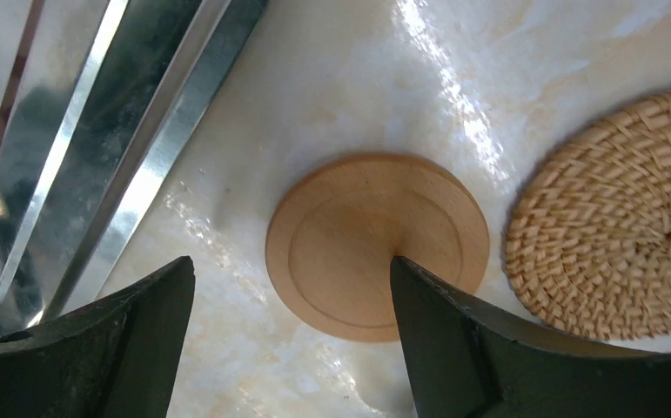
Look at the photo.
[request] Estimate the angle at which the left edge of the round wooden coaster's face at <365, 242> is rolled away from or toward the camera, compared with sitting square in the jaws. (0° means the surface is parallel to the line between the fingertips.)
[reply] 5° away from the camera.
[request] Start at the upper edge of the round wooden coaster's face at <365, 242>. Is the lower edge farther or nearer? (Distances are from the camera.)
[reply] Farther.
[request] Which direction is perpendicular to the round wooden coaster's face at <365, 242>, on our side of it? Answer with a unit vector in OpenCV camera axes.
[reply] (-0.01, 0.45, -0.89)
